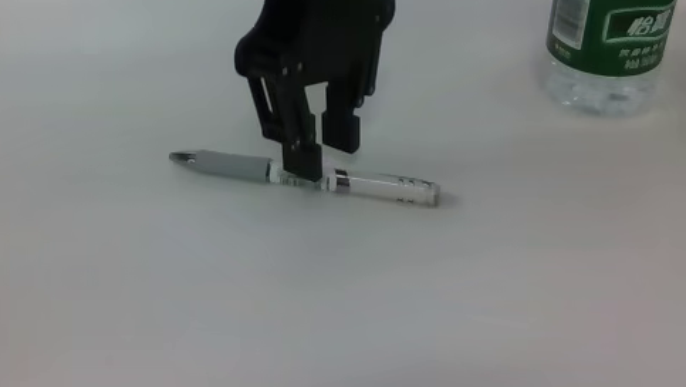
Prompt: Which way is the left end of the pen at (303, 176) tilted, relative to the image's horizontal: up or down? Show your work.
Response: Ends: left (169, 157); right (440, 196)
Result: Up.

